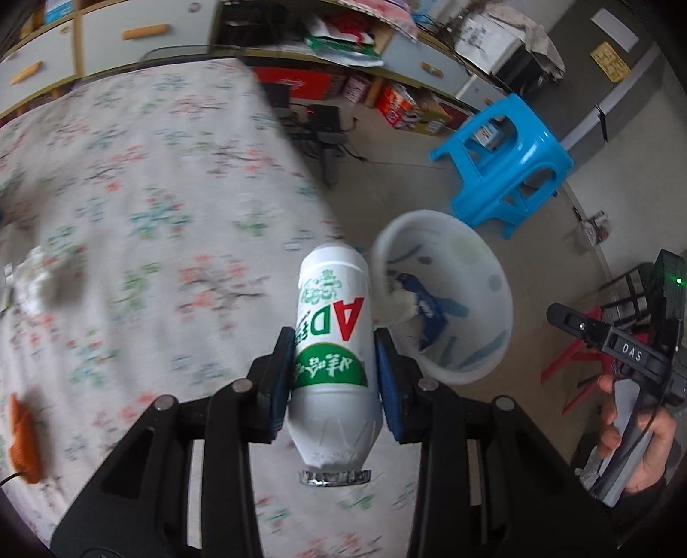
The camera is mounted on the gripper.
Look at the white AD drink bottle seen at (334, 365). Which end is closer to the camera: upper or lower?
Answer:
Lower
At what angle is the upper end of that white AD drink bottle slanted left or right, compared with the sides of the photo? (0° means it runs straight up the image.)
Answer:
1° right
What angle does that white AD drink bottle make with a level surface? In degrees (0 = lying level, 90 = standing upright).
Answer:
8°
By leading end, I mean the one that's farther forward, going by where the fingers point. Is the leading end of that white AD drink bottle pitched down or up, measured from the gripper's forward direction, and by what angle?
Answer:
41° up
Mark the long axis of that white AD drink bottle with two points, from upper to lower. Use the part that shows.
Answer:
(335, 242) and (332, 486)
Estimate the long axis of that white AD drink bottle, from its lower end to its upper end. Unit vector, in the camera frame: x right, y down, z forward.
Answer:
x=-0.01, y=-0.85, z=0.53
